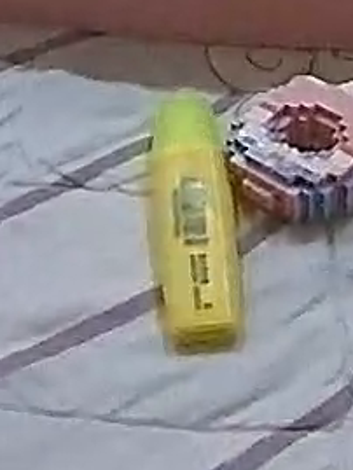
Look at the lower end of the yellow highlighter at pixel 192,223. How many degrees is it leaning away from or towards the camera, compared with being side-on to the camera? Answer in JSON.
{"direction": "towards", "degrees": 35}

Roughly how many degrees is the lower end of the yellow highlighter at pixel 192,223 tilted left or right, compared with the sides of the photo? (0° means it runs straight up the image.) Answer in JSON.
{"direction": "right", "degrees": 6}

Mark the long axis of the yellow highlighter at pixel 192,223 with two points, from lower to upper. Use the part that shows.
206,348 and 178,96

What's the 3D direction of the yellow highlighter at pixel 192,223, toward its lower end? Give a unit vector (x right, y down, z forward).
(0.07, 0.83, -0.56)

